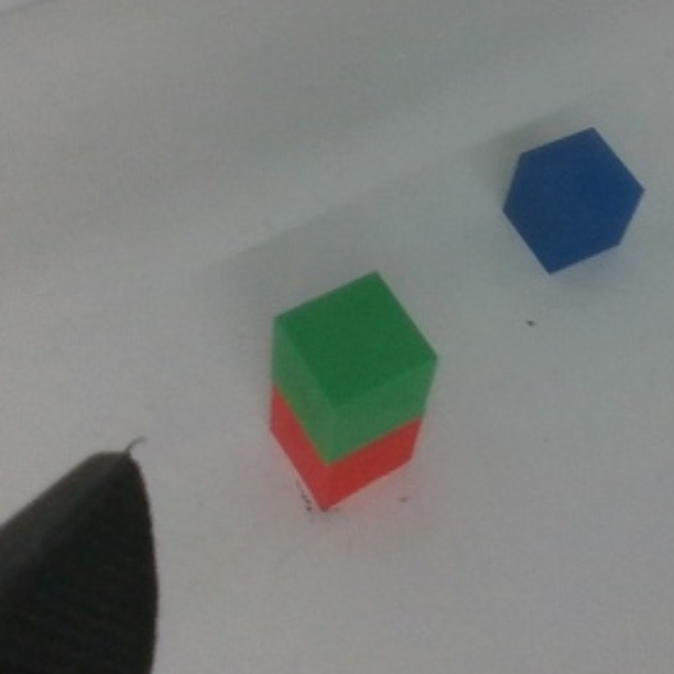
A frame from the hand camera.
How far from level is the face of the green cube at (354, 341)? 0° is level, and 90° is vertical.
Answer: 2°.
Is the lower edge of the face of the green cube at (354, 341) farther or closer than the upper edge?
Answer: Closer.
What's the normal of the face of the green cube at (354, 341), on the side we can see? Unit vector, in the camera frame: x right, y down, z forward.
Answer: [0.03, -0.47, -0.88]
